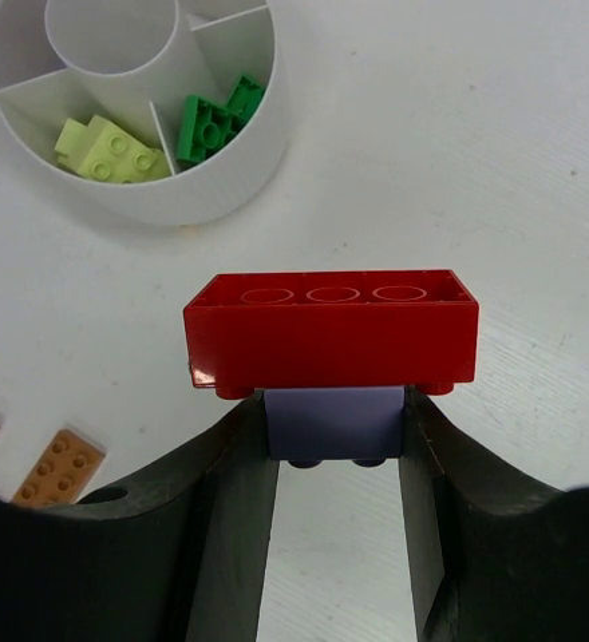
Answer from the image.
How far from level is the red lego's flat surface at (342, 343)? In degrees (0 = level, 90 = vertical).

25 degrees

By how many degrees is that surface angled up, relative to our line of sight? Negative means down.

-20

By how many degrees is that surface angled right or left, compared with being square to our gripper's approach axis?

1 degree right

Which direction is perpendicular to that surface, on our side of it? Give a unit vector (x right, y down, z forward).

x=-0.10, y=0.30, z=-0.95

